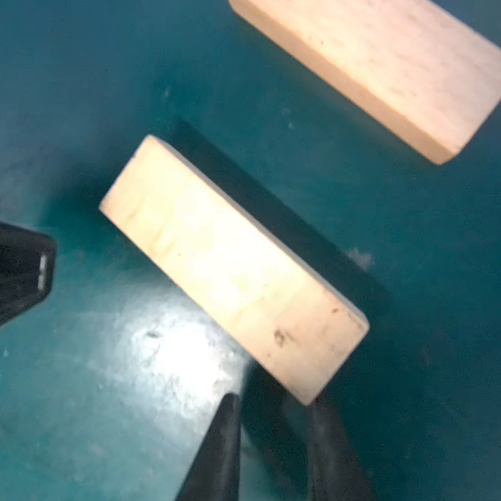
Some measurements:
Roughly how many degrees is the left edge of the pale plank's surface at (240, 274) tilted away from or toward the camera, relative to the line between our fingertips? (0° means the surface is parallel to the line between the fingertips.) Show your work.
Normal (right, down, forward): x=-0.20, y=0.05, z=-0.98
Line between the fingertips: x=1.00, y=0.00, z=-0.03
Result: Away from the camera by 10°.

